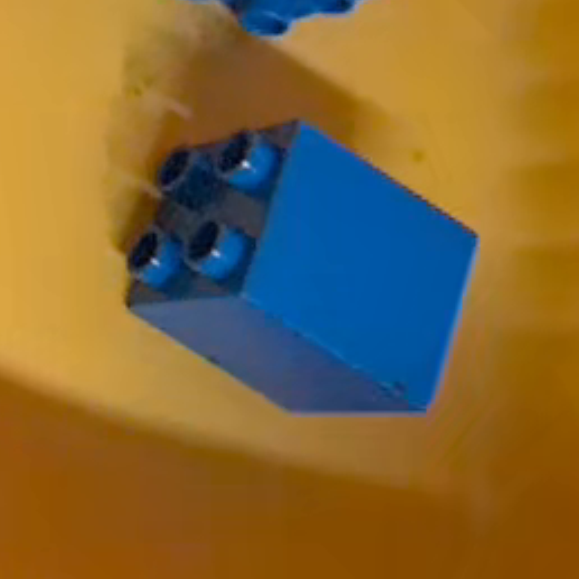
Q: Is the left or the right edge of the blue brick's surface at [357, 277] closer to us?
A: Left.
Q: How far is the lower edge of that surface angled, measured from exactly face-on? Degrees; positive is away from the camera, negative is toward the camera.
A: -6
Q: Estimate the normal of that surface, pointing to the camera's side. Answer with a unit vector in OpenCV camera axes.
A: [0.62, -0.07, -0.78]
